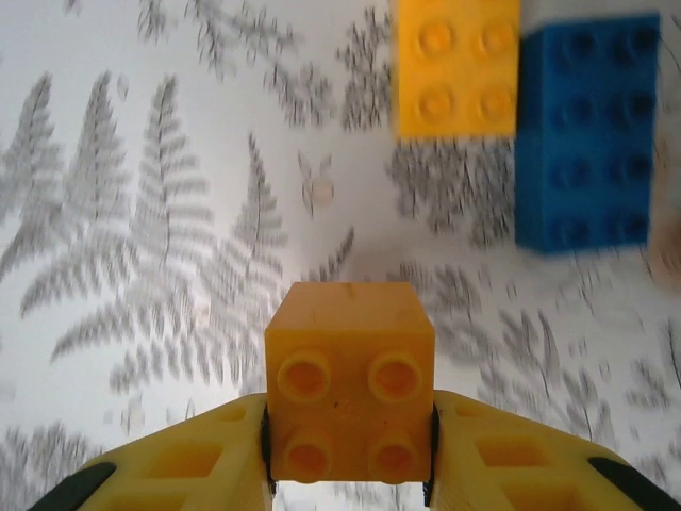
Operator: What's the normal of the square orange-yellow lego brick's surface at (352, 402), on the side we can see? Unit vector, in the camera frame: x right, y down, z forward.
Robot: (-0.06, 0.14, -0.99)
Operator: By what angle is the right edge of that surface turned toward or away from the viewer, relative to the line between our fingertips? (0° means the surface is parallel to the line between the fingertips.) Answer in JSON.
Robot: {"direction": "toward", "degrees": 3}
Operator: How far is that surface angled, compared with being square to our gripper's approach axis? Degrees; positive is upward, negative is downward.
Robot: 17
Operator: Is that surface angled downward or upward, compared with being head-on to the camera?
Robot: Down
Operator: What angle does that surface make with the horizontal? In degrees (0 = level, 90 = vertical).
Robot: 6 deg
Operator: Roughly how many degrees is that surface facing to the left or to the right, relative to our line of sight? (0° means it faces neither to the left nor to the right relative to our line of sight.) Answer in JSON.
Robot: {"direction": "left", "degrees": 2}
